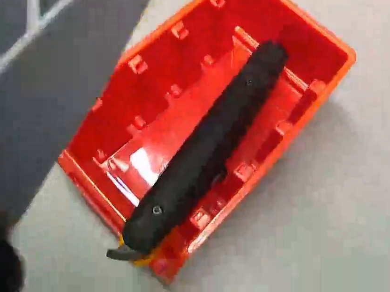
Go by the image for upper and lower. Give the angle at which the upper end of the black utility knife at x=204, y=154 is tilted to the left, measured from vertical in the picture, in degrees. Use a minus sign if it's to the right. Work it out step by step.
Ends: upper x=280, y=45; lower x=119, y=265
Result: -36
